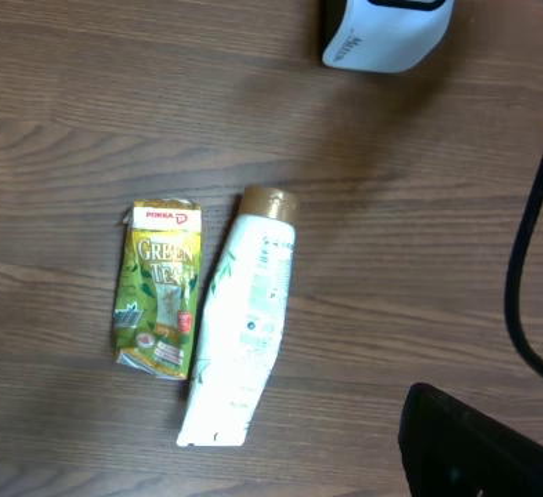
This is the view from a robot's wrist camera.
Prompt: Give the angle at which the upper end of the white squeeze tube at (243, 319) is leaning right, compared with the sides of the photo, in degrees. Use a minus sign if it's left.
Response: 13

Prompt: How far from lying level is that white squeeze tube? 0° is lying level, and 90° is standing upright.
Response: 2 degrees

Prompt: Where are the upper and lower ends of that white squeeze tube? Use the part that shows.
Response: (273, 189) and (211, 456)

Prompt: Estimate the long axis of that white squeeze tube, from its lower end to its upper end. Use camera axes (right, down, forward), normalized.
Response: [0.21, -0.97, 0.13]

